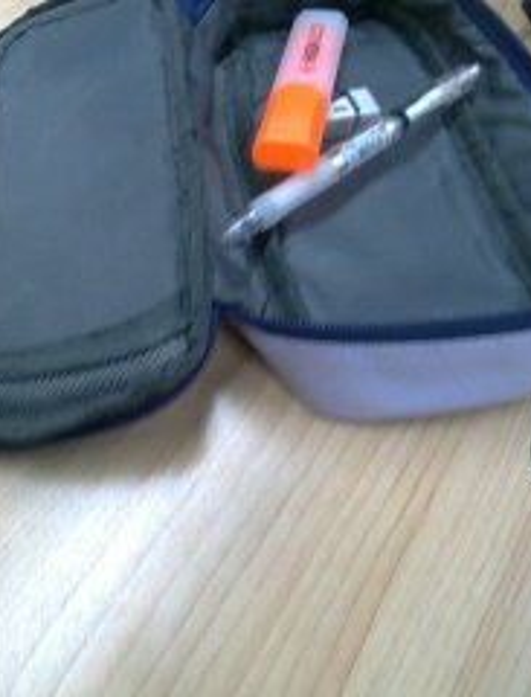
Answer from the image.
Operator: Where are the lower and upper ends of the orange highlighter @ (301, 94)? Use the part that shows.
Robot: (279, 173) and (324, 8)
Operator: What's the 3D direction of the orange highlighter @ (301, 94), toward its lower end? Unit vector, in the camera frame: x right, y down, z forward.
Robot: x=-0.18, y=0.77, z=-0.61
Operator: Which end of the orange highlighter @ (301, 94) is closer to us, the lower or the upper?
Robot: lower
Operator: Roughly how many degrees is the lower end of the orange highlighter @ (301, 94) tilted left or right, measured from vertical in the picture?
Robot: 15° left
